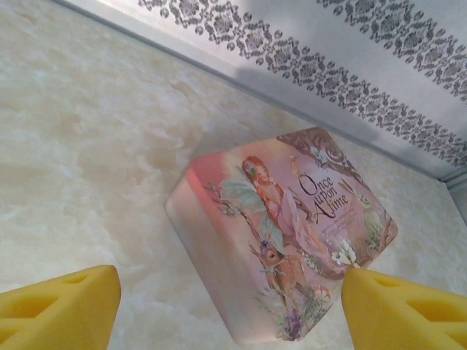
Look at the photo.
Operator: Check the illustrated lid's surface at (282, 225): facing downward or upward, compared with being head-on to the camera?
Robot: Up.
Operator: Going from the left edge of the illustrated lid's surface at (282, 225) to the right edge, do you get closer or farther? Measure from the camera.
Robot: Farther.
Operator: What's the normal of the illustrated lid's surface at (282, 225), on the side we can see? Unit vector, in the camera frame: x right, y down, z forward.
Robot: [0.49, -0.50, -0.72]
